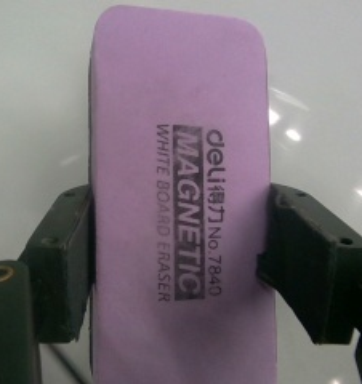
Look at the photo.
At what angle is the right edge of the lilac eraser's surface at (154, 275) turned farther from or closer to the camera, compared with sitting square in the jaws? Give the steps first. Normal (right, down, forward): x=0.26, y=-0.08, z=-0.96
Line between the fingertips: x=1.00, y=0.01, z=0.09
Result: Farther from the camera by 9°
